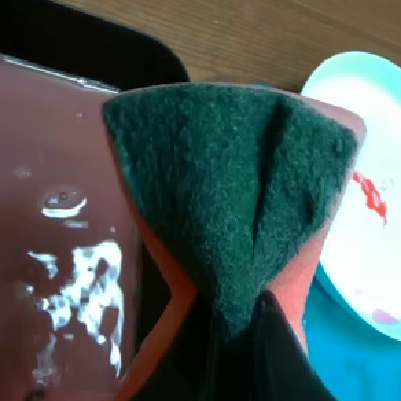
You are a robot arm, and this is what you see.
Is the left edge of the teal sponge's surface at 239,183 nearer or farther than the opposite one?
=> Nearer
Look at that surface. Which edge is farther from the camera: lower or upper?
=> Upper
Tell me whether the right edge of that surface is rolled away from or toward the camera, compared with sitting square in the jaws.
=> Away
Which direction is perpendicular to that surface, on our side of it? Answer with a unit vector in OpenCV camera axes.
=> (0.10, -0.15, -0.98)
